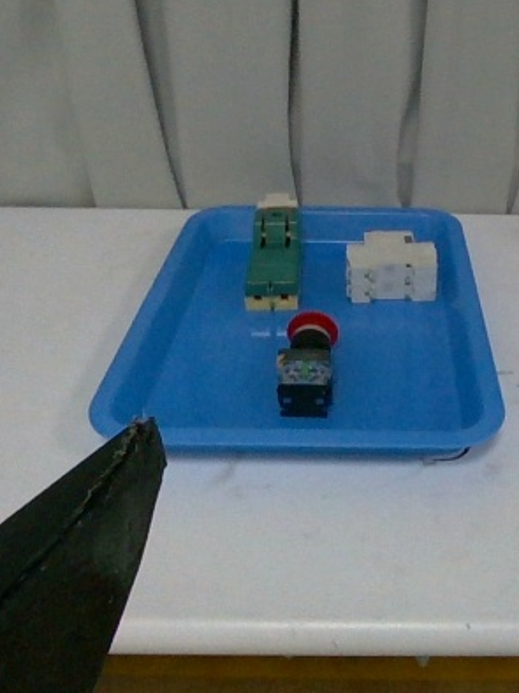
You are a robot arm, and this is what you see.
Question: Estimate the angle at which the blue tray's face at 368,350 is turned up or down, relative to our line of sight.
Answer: up by 54 deg

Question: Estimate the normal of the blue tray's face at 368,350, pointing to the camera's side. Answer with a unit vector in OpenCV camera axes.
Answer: [-0.05, -0.81, -0.58]

